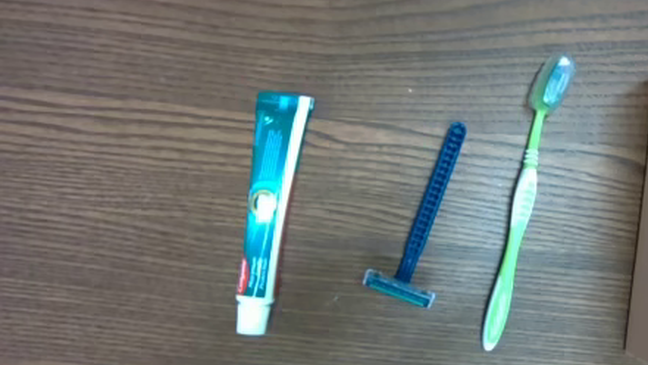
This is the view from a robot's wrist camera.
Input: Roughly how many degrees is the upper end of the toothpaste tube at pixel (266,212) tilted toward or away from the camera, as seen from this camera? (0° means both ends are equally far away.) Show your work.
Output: Ends: upper (284,91); lower (249,334)
Axis, lower to upper (right, down, forward): [0.14, -0.97, 0.19]
Result: Away from the camera by 7 degrees
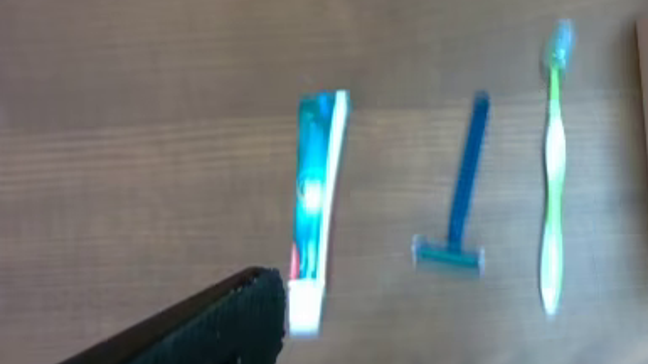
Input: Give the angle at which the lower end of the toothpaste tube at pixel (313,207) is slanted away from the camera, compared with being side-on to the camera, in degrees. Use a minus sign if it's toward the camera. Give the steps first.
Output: Ends: lower (303,335); upper (324,89)
Axis, upper to lower (right, down, forward): [-0.06, 0.99, -0.13]
Result: -5
